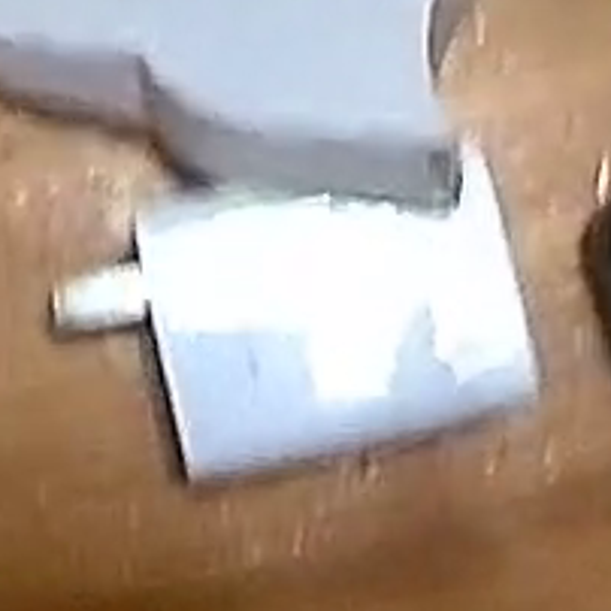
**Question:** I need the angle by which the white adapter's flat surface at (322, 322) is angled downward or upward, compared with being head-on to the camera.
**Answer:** 0°

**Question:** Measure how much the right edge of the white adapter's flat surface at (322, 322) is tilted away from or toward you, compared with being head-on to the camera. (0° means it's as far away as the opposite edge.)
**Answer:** 5° away from me

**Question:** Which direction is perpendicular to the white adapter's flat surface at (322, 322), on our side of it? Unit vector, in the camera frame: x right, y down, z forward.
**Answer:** x=0.08, y=-0.01, z=-1.00

